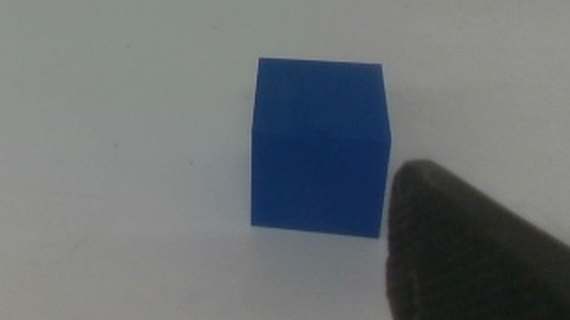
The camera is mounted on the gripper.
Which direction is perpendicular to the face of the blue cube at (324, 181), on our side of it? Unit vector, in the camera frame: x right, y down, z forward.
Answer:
[-0.03, 0.69, -0.72]
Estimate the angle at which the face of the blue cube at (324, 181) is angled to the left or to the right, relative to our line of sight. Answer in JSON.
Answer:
{"direction": "none", "degrees": 0}
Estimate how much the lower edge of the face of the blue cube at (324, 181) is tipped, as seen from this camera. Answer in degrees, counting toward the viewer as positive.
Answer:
-45
